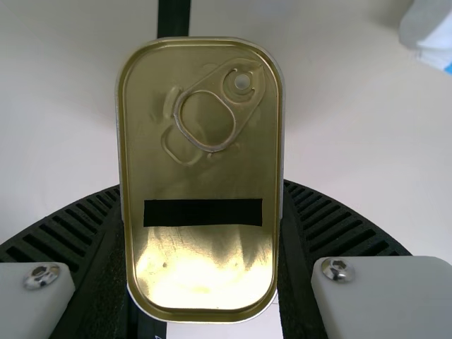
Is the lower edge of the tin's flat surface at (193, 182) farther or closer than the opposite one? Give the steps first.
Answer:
Normal (right, down, forward): [-0.04, 0.13, -0.99]
Result: Farther.
